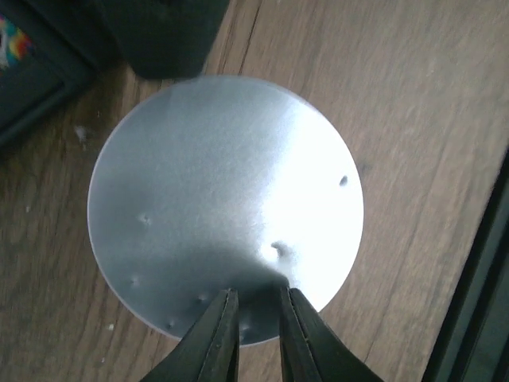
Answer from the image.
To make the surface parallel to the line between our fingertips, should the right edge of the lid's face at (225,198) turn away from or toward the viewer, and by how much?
turn it toward the viewer by 2°
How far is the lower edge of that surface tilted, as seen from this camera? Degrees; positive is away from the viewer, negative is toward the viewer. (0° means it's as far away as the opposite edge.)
7
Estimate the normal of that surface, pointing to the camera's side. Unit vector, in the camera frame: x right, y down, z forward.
x=0.02, y=0.10, z=-1.00
